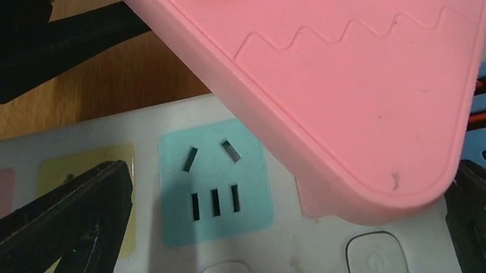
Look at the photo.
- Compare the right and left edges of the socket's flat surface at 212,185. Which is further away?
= The left edge
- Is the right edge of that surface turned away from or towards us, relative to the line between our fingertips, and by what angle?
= 7 degrees towards us
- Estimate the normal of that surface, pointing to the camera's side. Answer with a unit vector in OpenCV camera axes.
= (-0.24, -0.19, -0.95)
